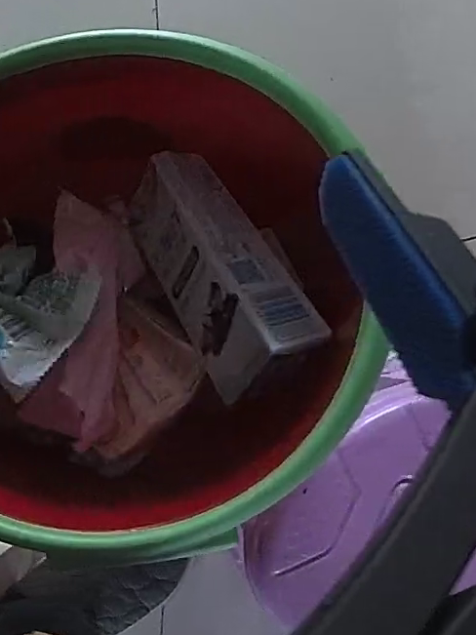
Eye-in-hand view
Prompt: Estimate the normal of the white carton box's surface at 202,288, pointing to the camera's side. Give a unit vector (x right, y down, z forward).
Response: x=-0.80, y=0.11, z=-0.60

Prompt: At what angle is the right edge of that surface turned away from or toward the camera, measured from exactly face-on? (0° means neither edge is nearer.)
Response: toward by 56°

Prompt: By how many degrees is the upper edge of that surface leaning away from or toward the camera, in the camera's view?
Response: toward by 7°

